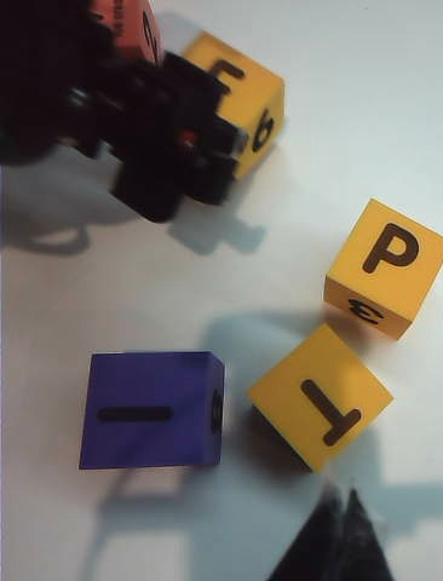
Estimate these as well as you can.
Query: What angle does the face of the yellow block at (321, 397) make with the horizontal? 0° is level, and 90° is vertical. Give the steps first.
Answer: Normal (right, down, forward): (-0.14, -0.28, -0.95)
Up: (-0.14, -0.27, -0.95)
Result: 0°
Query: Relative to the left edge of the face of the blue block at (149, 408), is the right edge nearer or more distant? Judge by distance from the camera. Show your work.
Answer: Normal (right, down, forward): (-0.14, -0.28, -0.95)
Result: nearer
